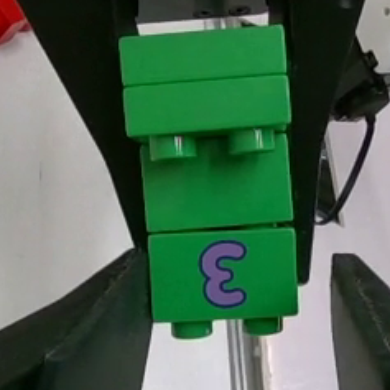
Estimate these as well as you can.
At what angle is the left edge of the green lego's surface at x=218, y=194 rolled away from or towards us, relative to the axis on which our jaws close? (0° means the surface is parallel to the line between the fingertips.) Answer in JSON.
{"direction": "towards", "degrees": 1}

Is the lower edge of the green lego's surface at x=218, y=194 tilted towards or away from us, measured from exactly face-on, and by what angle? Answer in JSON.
{"direction": "away", "degrees": 6}

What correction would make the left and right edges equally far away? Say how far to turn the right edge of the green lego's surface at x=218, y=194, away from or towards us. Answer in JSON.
{"turn": "away", "degrees": 3}

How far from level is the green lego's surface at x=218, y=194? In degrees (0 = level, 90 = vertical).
54 deg

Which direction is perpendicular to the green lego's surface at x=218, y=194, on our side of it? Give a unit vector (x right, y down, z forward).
x=-0.09, y=0.11, z=-0.99

